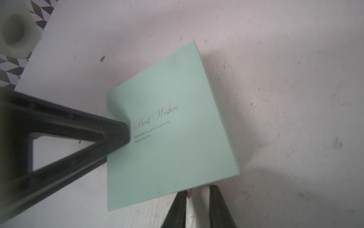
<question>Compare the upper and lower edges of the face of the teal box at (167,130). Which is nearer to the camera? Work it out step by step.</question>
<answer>Normal (right, down, forward): x=-0.39, y=-0.28, z=-0.88
Result: the lower edge</answer>
